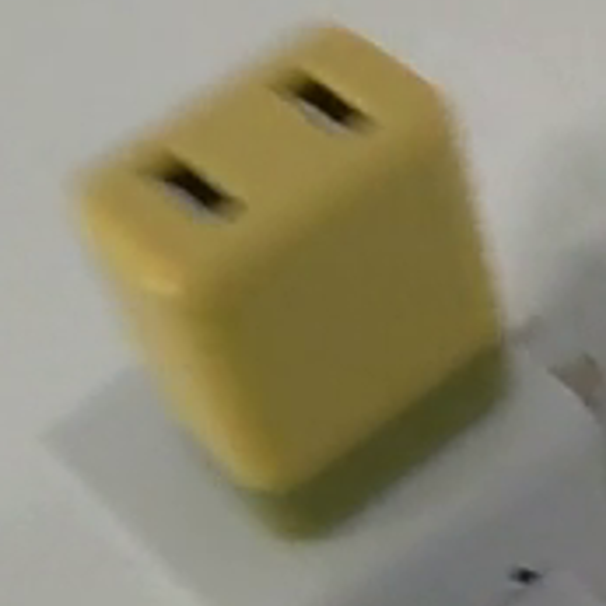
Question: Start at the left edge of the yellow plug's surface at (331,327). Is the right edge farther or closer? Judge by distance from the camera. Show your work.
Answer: Normal (right, down, forward): [0.35, 0.58, -0.74]
Result: Farther.

